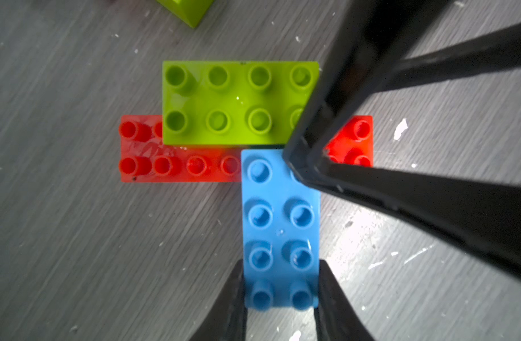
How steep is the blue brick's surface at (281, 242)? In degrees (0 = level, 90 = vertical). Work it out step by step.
Normal (right, down, forward): x=-0.05, y=0.05, z=-1.00
Up: x=-0.06, y=0.02, z=-1.00
Result: 1°
